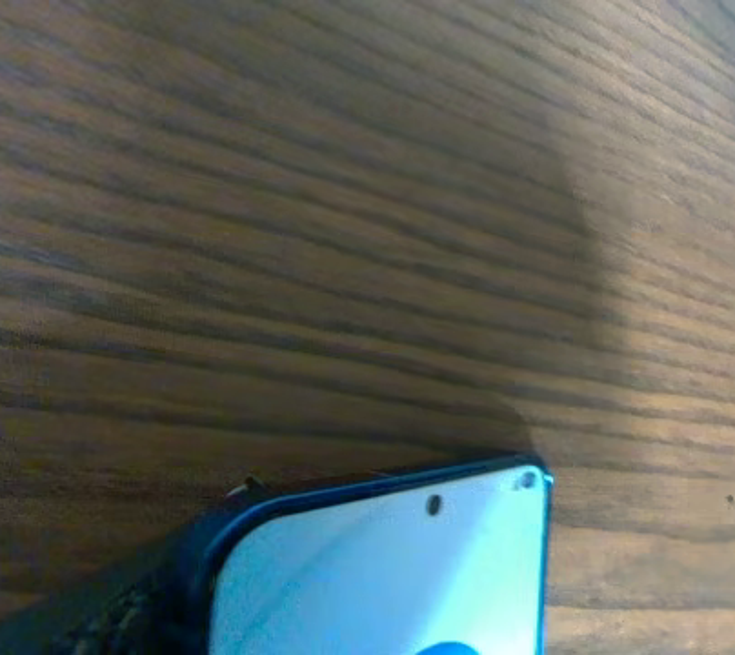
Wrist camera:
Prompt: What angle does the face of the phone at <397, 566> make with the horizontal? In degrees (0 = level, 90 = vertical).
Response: 5°

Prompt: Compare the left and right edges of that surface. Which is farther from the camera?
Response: The right edge

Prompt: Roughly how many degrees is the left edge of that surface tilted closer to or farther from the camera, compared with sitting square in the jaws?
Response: Closer to the camera by 39°

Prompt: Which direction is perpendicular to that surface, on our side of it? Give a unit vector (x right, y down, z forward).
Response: (0.42, -0.02, -0.91)

